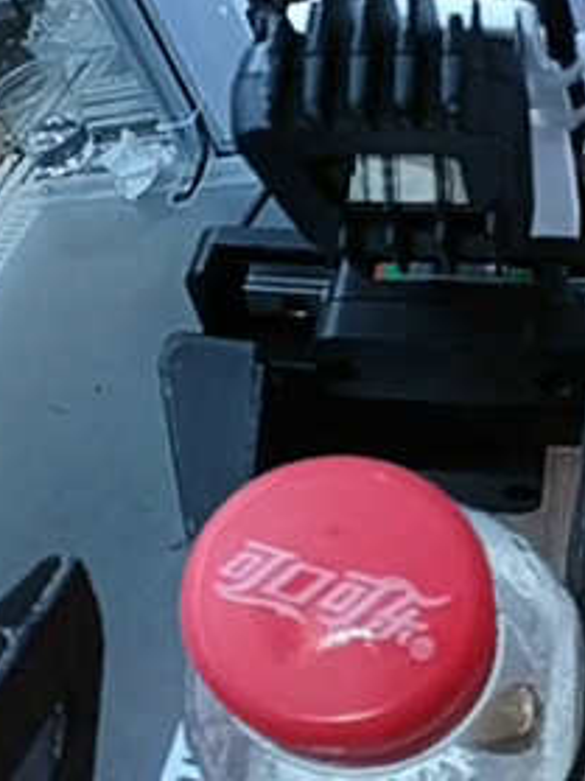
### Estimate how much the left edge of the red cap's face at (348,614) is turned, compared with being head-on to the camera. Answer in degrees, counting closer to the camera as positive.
-7

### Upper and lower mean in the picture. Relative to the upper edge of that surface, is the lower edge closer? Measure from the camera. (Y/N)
Y

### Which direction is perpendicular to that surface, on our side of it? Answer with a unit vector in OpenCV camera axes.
[-0.16, -0.41, -0.90]

